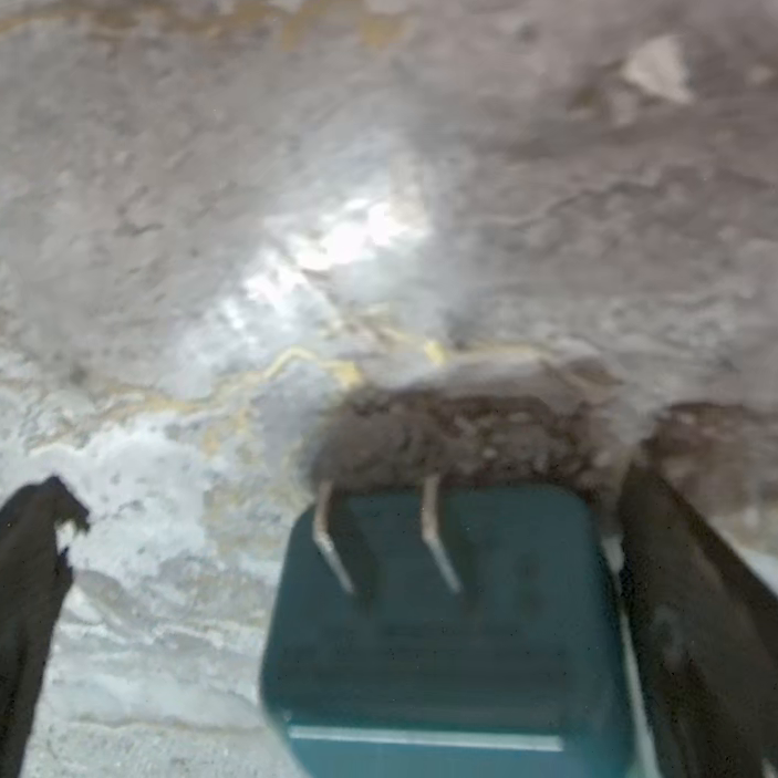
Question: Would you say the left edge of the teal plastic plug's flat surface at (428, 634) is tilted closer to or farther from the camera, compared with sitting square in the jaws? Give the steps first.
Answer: Normal (right, down, forward): [-0.28, -0.42, -0.86]
Line between the fingertips: [1.00, 0.00, 0.04]
Result: Farther.

